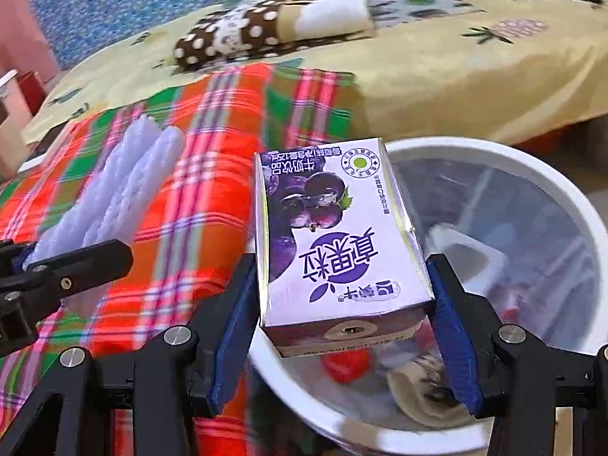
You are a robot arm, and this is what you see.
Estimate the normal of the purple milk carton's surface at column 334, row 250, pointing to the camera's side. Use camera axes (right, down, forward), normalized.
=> [-0.10, -0.54, -0.83]
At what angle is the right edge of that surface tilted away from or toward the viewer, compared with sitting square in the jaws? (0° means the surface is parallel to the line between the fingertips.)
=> Toward the viewer by 2 deg.
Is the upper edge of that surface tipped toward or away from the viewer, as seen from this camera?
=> Away from the viewer.
